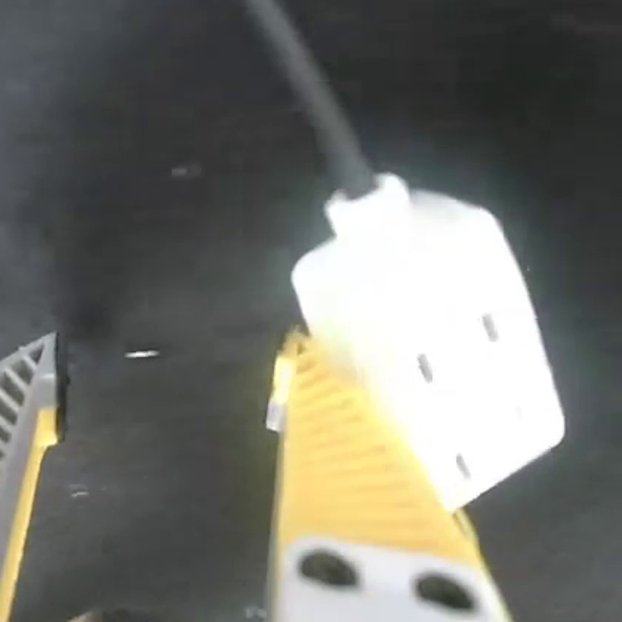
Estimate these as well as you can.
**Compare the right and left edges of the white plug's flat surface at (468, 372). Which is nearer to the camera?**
left

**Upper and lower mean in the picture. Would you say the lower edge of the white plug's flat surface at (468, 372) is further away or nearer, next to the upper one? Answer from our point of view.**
further away

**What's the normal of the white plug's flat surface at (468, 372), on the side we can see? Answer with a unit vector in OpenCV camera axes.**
(0.39, 0.23, -0.89)

